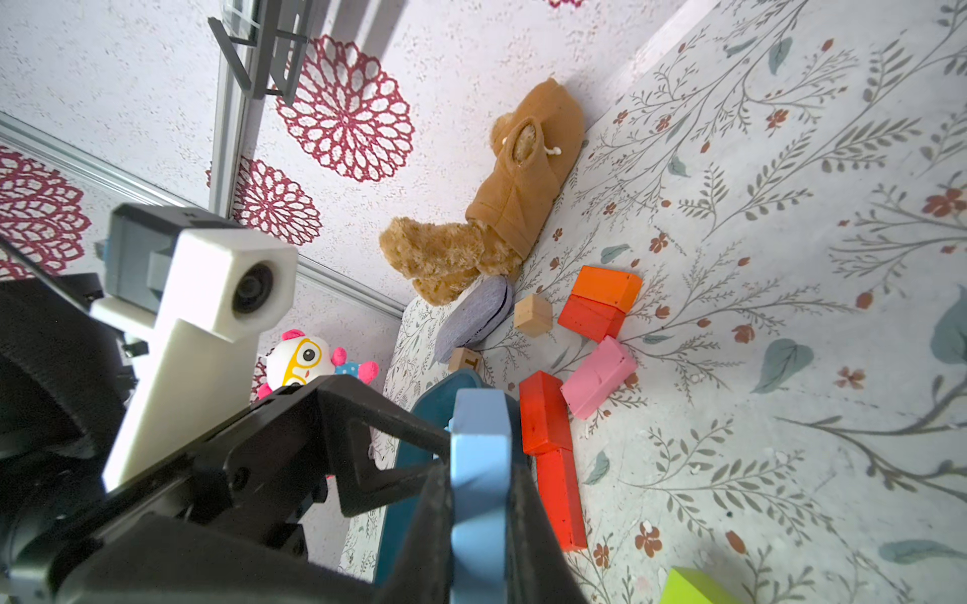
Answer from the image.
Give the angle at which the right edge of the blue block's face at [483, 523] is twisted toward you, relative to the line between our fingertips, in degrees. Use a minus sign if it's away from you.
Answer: -5
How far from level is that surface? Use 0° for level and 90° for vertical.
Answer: 70 degrees
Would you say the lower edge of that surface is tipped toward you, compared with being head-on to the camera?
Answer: No
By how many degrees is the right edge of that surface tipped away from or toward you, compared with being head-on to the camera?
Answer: 6 degrees away
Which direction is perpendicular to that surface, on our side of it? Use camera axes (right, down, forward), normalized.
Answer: [0.08, 0.10, -0.99]
